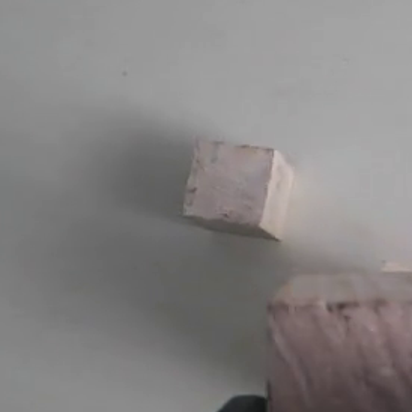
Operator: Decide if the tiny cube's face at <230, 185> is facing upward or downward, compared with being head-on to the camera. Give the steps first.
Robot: Normal (right, down, forward): (-0.33, -0.19, -0.92)
Result: Up
